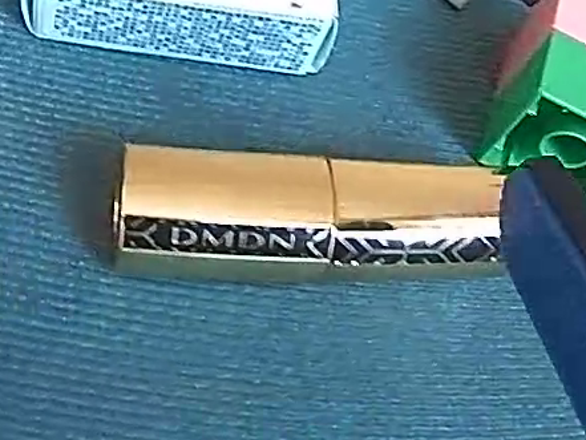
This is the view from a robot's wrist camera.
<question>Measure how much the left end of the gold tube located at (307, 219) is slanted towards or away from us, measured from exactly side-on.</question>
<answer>16° towards us</answer>
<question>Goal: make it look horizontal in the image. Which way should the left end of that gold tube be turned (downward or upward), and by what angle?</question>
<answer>turn it 1° downward</answer>
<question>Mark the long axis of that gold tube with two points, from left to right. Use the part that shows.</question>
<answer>(113, 210) and (500, 218)</answer>
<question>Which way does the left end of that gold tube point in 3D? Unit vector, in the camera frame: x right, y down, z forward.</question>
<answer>[-0.97, -0.03, -0.24]</answer>
